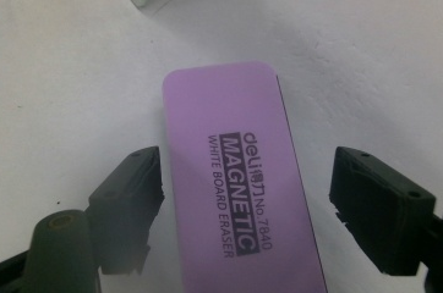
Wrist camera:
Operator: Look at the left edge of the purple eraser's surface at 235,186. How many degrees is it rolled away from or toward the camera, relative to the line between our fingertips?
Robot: toward by 1 deg
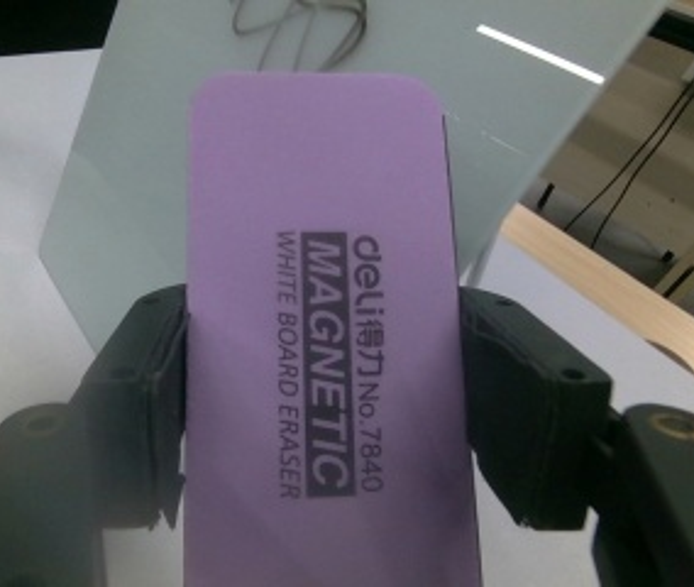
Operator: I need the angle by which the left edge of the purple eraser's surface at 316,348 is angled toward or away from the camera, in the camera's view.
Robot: toward by 4 deg
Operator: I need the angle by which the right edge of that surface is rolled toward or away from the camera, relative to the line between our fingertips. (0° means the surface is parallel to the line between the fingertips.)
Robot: toward by 1 deg
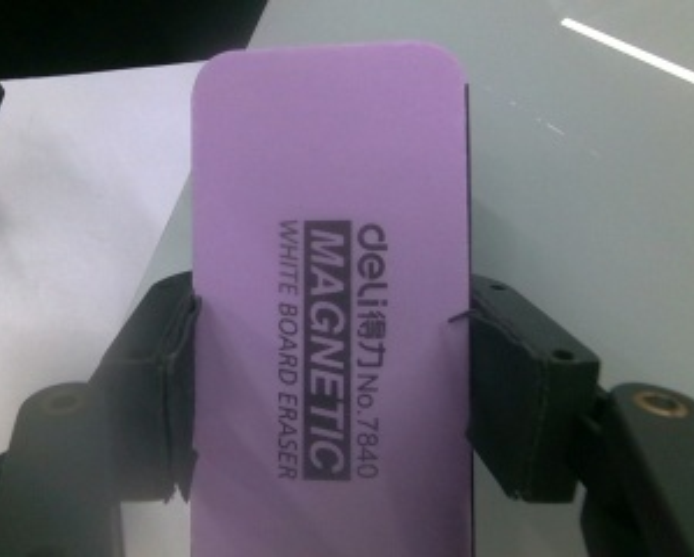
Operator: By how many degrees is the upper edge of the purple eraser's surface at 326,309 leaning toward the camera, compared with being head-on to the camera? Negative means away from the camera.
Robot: 3
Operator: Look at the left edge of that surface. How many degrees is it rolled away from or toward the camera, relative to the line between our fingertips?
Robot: away by 7 deg
